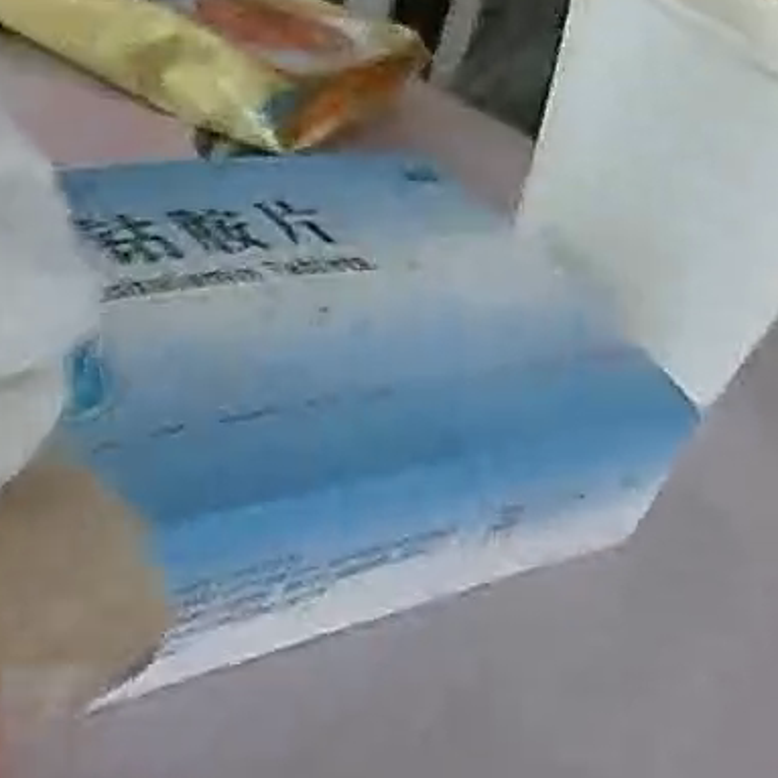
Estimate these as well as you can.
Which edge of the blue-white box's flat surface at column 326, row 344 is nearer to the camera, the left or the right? Left.
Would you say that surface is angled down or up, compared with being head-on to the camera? Up.
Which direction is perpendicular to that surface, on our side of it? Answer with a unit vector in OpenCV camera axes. [0.42, -0.72, -0.56]
